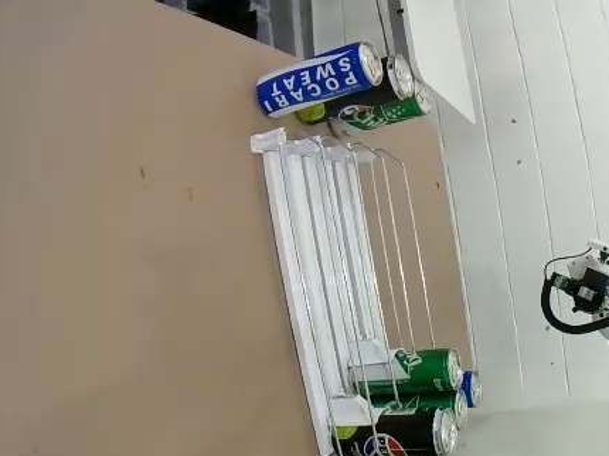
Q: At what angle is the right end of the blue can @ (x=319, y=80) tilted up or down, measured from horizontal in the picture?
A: 18 deg up.
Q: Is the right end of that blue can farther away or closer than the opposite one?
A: Closer.
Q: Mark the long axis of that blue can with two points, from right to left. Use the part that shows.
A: (x=381, y=61) and (x=258, y=102)
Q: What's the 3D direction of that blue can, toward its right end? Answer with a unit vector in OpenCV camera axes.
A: x=0.85, y=-0.19, z=-0.49
